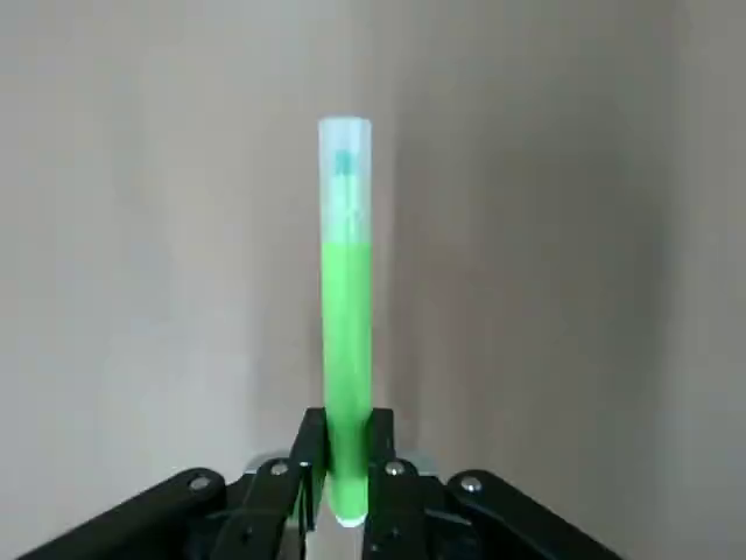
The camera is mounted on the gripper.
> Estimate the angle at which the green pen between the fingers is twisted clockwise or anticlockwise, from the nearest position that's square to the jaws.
0°
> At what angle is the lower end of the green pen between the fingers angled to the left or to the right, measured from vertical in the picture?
right by 1°
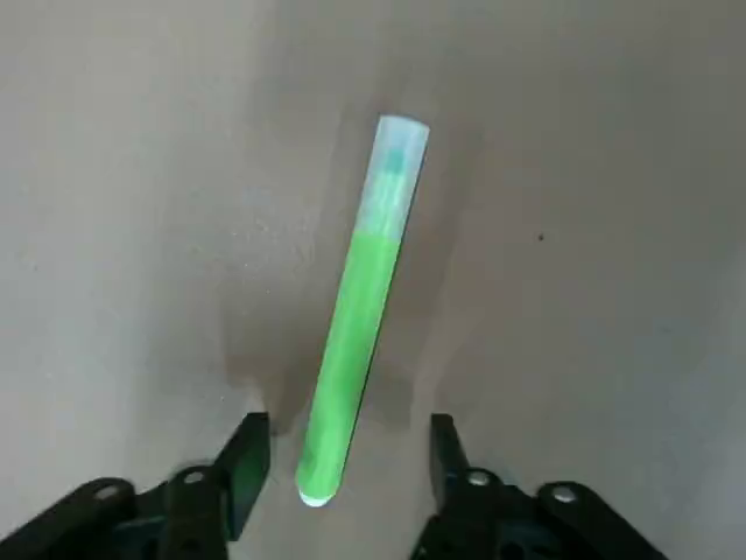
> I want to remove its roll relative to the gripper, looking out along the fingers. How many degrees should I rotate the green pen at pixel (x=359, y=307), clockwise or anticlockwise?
turn it anticlockwise by 14°
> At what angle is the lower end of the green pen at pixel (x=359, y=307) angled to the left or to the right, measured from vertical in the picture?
left by 14°
